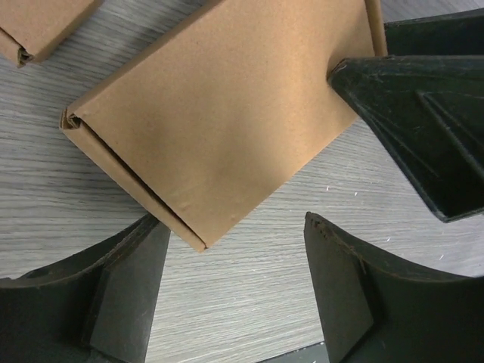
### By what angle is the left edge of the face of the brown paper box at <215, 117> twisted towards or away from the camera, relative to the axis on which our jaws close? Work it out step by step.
Normal (right, down, forward): x=0.47, y=0.41, z=-0.78
Line between the fingertips: x=1.00, y=0.00, z=0.01
Result: towards by 27°

